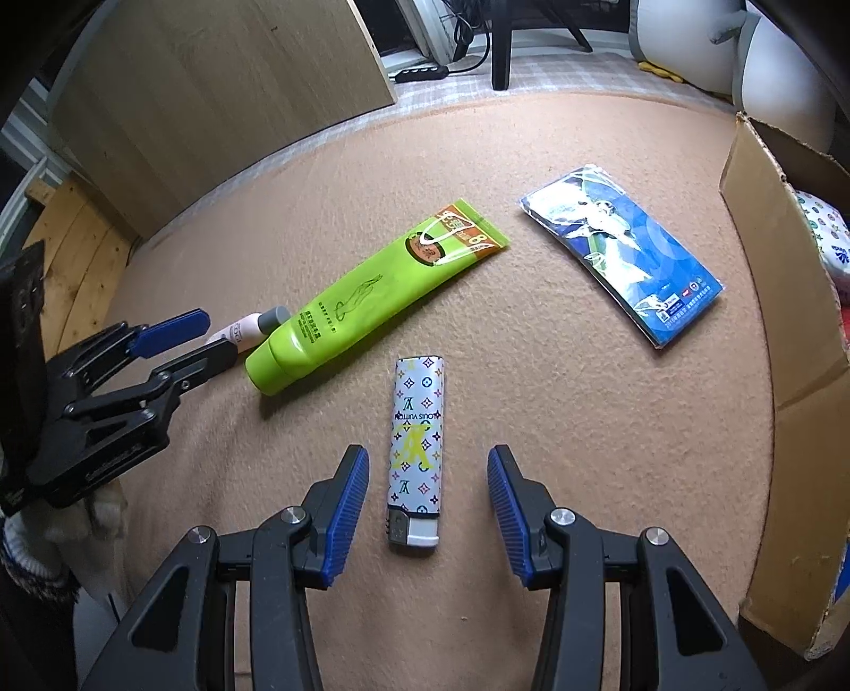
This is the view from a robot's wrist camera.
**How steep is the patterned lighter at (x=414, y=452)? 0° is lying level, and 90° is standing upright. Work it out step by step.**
Ends: lower (x=408, y=548); upper (x=421, y=355)
Axis, upper to lower (right, down, forward): (-0.07, 0.93, -0.37)
Up: (-0.30, -0.37, -0.88)
Result: 0°

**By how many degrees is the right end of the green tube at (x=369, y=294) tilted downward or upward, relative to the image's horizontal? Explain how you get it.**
Ends: right (x=492, y=215); left (x=253, y=384)
Result: 35° up

